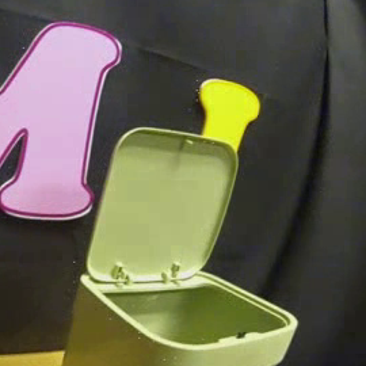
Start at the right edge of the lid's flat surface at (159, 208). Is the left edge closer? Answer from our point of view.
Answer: Yes
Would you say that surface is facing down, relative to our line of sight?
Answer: Yes
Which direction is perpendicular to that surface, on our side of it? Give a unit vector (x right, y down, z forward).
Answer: x=0.63, y=0.26, z=-0.74
